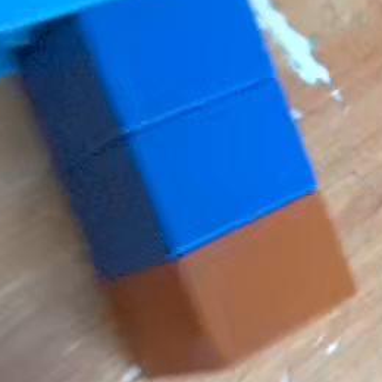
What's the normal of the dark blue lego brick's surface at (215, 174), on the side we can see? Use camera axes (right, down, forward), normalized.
(0.43, -0.19, -0.88)
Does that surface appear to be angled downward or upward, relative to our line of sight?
up
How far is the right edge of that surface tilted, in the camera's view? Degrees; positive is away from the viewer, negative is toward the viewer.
28
